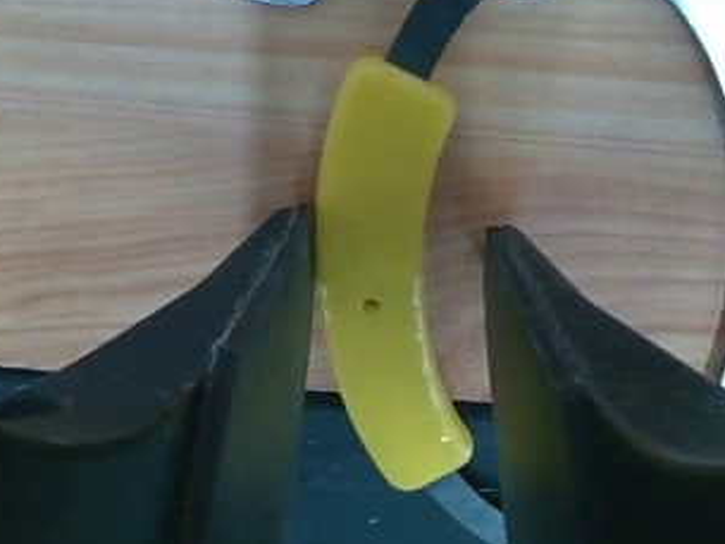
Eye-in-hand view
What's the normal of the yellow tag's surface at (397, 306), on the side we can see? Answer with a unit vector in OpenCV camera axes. x=-0.08, y=0.53, z=-0.85
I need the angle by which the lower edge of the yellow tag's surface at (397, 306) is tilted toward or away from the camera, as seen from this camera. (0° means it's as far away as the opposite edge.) Away from the camera by 34 deg
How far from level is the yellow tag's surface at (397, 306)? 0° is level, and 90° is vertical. 2 deg
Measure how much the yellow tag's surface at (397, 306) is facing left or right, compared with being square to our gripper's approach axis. Left by 2 deg
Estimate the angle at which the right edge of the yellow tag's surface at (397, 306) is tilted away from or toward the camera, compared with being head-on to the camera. Toward the camera by 3 deg
